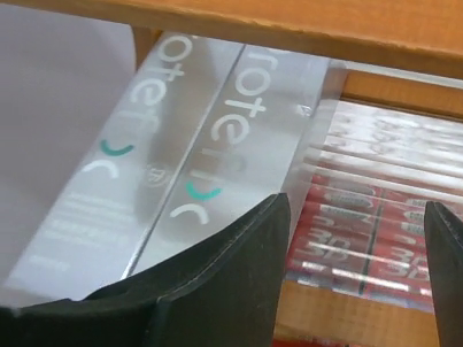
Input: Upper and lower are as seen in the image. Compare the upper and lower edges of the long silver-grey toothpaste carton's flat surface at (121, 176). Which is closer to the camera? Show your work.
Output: Normal (right, down, forward): (-0.25, -0.46, -0.85)
Result: lower
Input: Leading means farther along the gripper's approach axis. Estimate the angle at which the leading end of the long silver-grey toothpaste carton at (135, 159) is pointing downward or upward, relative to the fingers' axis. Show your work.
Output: Ends: upper (210, 23); lower (50, 315)
Axis, lower to upper (right, down, forward): (0.35, -0.86, 0.37)
Fingers: (0.18, -0.79, 0.59)
Result: up by 10°
